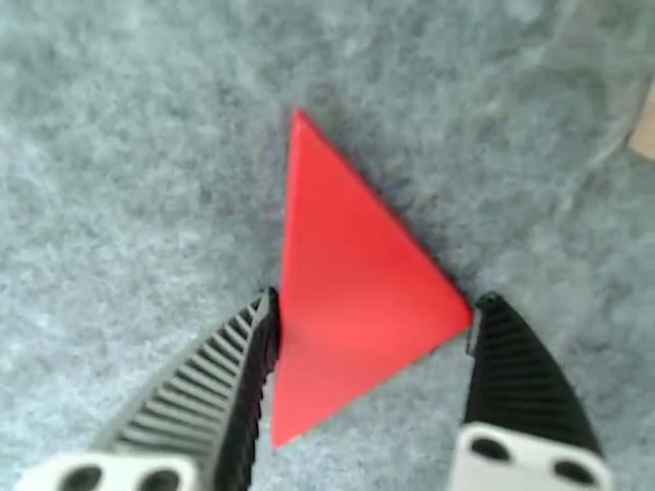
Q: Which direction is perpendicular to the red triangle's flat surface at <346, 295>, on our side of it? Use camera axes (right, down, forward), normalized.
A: (0.00, 0.48, -0.88)
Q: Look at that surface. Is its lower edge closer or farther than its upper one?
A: farther
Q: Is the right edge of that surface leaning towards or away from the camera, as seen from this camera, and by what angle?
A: 2° away from the camera
